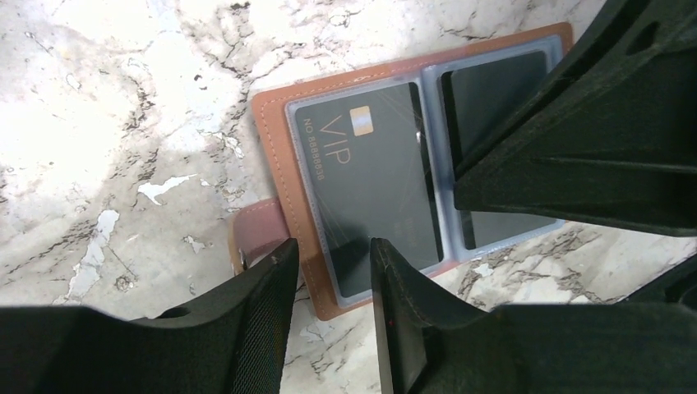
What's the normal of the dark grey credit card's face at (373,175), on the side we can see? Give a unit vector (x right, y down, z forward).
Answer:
[0.24, 0.18, -0.95]
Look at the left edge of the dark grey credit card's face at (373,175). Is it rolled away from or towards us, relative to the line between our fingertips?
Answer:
towards us
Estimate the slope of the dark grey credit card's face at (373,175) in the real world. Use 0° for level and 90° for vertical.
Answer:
4°
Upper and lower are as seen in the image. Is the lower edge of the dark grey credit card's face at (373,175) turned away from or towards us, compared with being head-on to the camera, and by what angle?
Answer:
away from us by 8°
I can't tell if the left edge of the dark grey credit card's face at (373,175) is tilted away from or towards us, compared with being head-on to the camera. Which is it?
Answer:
towards us
